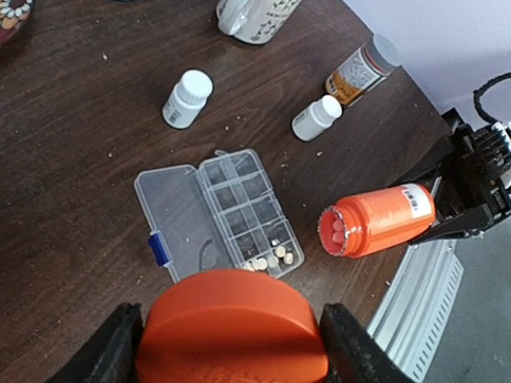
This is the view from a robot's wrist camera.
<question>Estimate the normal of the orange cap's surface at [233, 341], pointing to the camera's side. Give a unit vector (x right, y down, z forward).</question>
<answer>[0.07, 0.28, -0.96]</answer>
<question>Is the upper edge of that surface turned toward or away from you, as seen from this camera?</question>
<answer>Toward.</answer>
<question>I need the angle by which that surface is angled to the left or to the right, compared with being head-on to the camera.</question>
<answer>Right by 1 deg.</answer>
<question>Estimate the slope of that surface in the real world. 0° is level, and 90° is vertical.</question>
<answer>44 deg.</answer>
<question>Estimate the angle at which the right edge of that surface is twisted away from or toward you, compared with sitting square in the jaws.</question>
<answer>0 deg.</answer>
